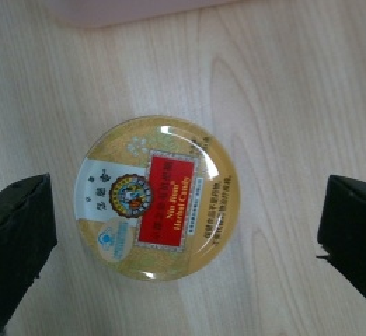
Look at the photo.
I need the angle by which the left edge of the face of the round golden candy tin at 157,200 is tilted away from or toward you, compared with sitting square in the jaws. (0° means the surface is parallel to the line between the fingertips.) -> 4 degrees toward me.
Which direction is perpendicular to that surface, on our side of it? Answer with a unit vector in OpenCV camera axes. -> x=0.16, y=0.06, z=-0.99
